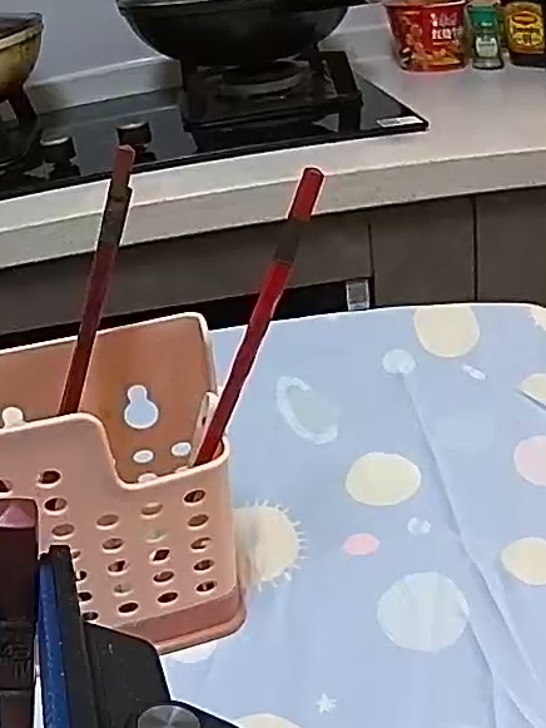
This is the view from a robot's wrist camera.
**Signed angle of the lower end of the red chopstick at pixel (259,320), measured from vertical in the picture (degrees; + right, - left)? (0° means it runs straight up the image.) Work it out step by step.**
Ends: lower (198,470); upper (315,168)
Result: -21

